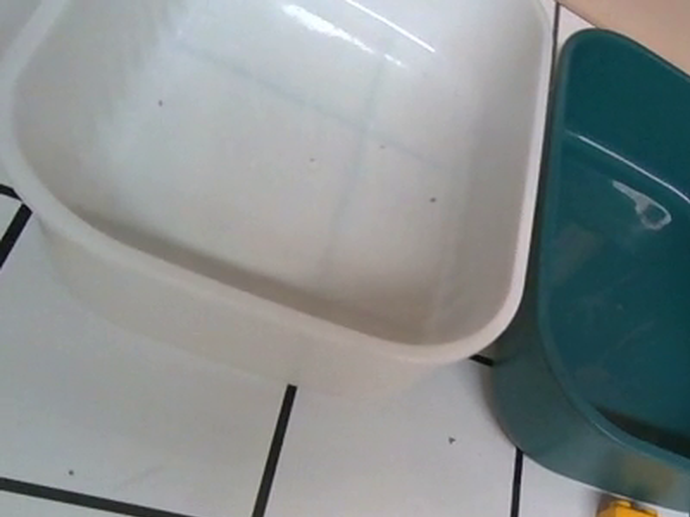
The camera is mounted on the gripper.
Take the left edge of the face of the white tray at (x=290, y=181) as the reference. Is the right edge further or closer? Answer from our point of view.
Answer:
further
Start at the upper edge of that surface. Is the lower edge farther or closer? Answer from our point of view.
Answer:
closer
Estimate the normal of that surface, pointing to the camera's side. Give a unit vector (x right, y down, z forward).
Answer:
[0.28, -0.55, -0.79]
